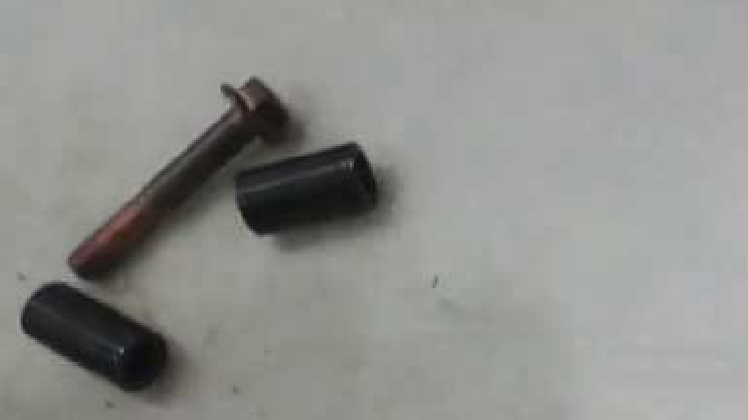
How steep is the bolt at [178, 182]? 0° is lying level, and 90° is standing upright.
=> 2°
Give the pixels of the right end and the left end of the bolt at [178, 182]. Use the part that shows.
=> [274, 94] and [77, 273]
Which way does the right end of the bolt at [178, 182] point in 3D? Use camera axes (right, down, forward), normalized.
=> [0.73, -0.68, -0.04]
